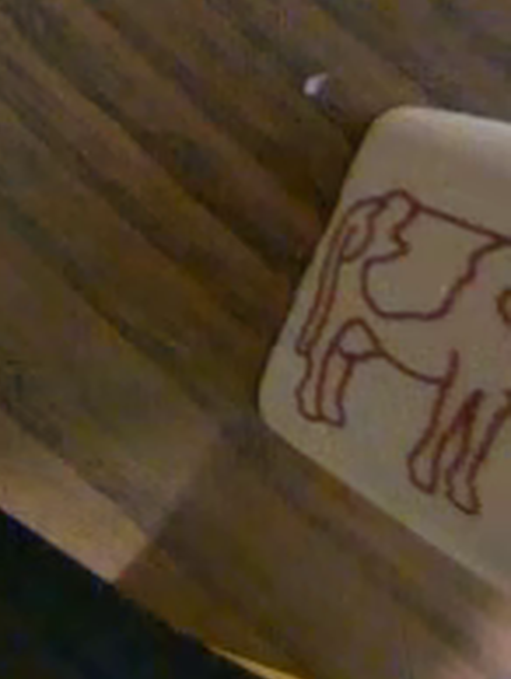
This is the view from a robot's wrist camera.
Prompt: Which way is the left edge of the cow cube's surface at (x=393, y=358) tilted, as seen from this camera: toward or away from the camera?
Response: Away from the camera

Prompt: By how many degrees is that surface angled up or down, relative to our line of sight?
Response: Up by 9°

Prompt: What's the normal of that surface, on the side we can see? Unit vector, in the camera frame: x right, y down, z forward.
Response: (-0.75, -0.12, -0.65)

